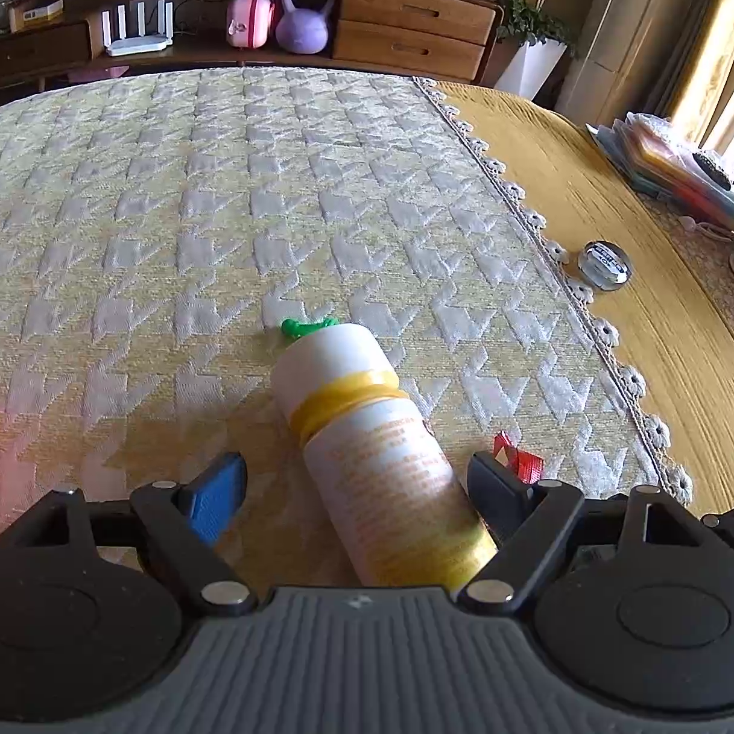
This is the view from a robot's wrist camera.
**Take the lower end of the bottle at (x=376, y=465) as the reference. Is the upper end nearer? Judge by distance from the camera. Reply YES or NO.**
NO

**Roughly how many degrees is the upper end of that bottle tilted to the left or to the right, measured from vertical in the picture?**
27 degrees left

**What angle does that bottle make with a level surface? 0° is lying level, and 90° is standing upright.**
1 degree

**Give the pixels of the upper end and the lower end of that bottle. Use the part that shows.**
(x=310, y=332) and (x=444, y=596)

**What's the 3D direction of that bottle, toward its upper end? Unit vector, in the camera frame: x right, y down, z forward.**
x=-0.43, y=-0.80, z=0.41

